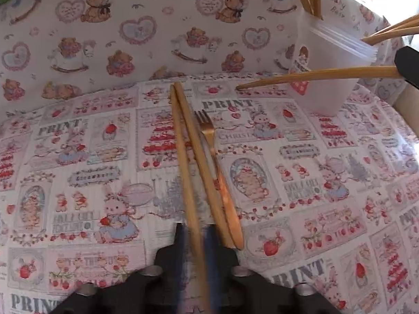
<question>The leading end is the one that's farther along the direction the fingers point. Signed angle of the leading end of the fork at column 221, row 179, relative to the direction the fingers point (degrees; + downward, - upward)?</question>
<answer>-45</answer>
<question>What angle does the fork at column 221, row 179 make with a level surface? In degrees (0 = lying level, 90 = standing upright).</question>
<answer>3 deg</answer>
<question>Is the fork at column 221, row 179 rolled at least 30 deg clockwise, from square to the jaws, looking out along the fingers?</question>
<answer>no</answer>
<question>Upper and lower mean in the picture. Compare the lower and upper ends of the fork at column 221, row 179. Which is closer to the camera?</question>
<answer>lower</answer>
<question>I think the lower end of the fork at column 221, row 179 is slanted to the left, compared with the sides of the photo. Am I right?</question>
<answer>no</answer>
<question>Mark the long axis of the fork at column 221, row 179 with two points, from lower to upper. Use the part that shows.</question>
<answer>column 240, row 250 and column 200, row 109</answer>
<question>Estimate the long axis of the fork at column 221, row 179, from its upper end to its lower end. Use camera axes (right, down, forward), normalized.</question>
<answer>x=0.22, y=0.81, z=-0.54</answer>
